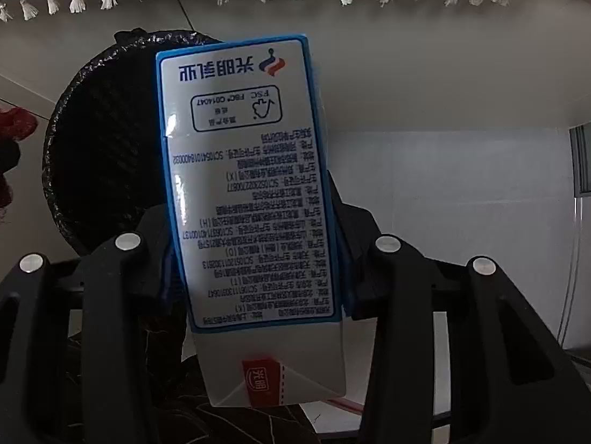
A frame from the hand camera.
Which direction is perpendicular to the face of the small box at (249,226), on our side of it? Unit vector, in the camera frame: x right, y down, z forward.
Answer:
x=0.11, y=0.18, z=-0.98
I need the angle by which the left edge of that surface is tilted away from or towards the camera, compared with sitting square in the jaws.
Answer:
1 degree towards the camera
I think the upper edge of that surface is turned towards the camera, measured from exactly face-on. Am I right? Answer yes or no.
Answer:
yes
